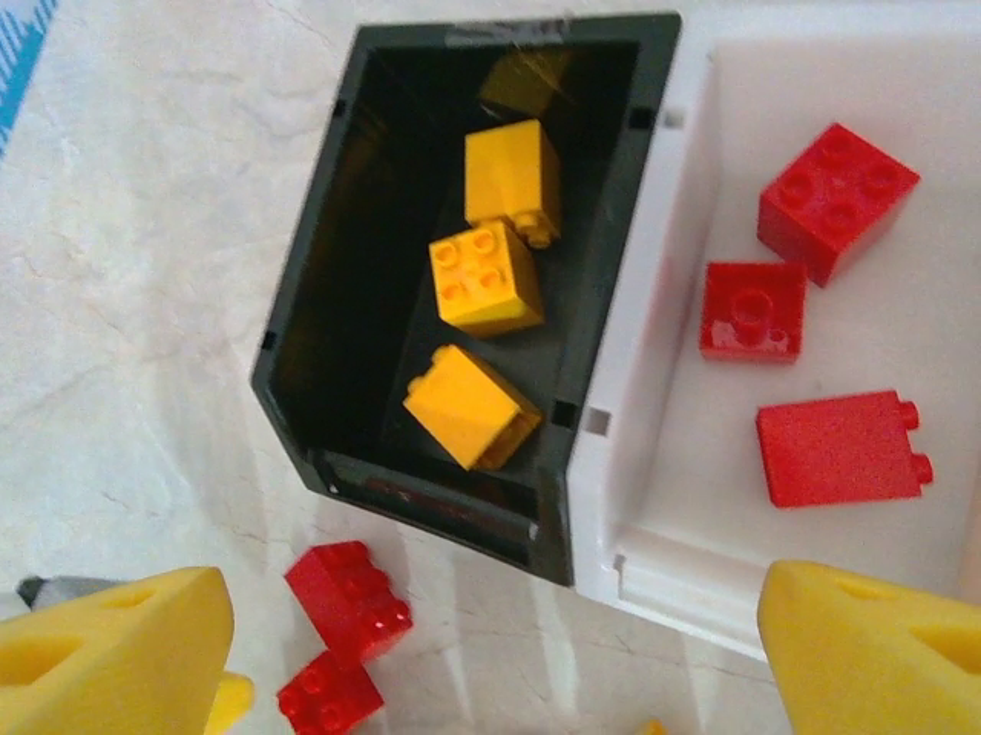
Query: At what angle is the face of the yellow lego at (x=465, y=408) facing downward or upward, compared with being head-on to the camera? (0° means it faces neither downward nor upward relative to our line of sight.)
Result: Upward by 7°
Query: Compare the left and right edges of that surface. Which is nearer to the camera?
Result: The right edge
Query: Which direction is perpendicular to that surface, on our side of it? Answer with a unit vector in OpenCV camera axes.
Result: [-0.37, -0.18, -0.91]
